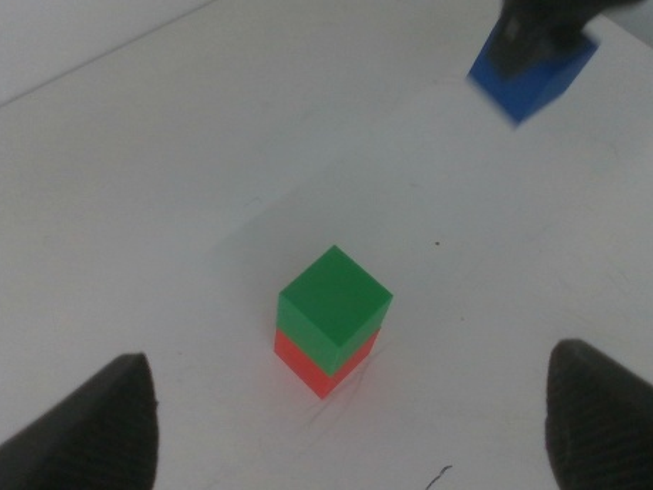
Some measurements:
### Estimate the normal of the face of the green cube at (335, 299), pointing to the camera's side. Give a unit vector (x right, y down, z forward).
(0.05, -0.36, -0.93)

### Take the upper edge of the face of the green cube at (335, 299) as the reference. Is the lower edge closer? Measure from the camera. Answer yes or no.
Yes.

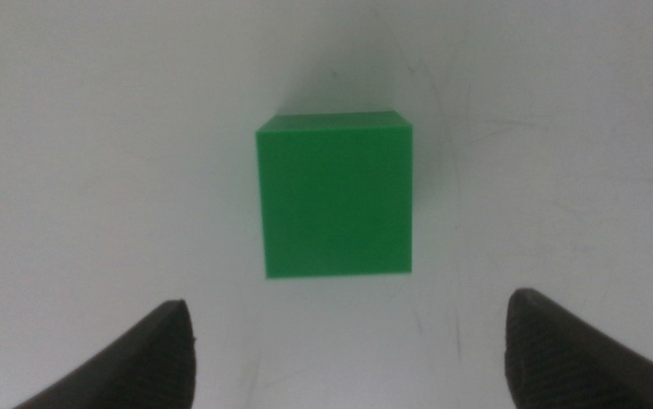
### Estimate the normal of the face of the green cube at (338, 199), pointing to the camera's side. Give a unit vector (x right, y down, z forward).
(-0.01, 0.23, -0.97)

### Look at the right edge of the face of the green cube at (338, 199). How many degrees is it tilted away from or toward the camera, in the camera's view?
Away from the camera by 1 deg.

